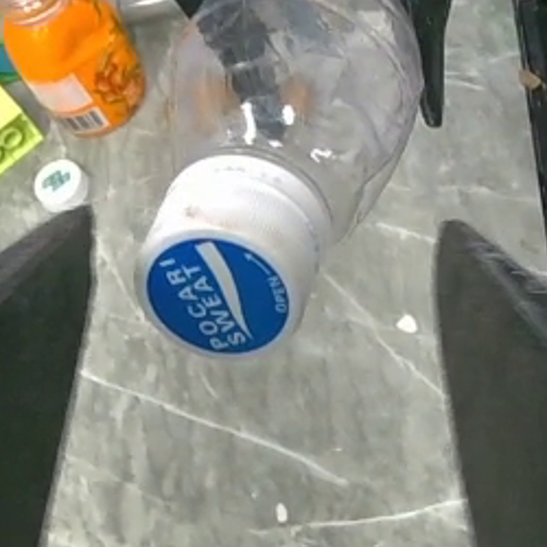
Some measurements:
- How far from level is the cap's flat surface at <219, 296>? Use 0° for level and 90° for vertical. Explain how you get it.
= Normal (right, down, forward): [-0.22, 0.62, -0.75]
Up: [-0.24, -0.39, -0.89]
Result: 62 degrees
